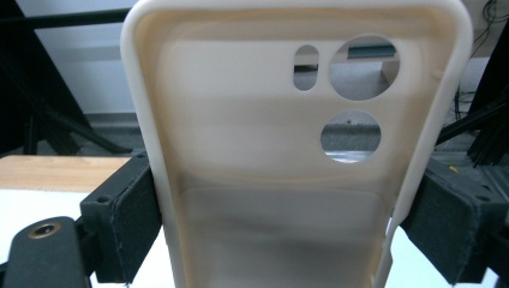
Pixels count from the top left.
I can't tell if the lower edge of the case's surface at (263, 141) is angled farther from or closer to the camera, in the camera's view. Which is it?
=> Farther from the camera
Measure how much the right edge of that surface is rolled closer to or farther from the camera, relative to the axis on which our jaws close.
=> Closer to the camera by 2°
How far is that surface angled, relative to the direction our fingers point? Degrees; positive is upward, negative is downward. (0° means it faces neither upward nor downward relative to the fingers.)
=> -8
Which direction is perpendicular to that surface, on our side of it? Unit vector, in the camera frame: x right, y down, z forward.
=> (-0.03, 0.43, -0.90)
